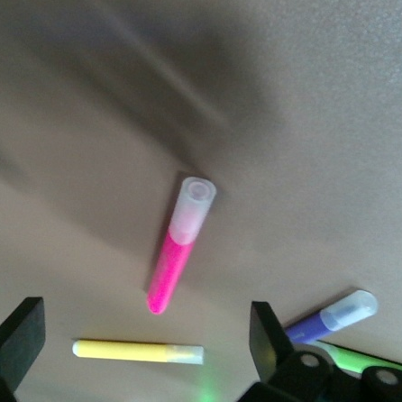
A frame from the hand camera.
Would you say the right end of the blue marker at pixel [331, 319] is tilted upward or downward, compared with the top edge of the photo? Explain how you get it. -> Ends: right [375, 298]; left [289, 340]
Result: Up.
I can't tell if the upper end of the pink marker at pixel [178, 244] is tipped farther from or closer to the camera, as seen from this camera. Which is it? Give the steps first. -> Ends: upper [201, 178]; lower [154, 313]
Axis, lower to upper (right, down, forward): (0.24, -0.64, -0.73)
Result: Closer.
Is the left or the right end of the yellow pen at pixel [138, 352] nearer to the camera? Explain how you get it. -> Ends: left [72, 347]; right [203, 356]
Axis, right to left (right, down, forward): (-0.99, 0.03, 0.11)
Result: Right.
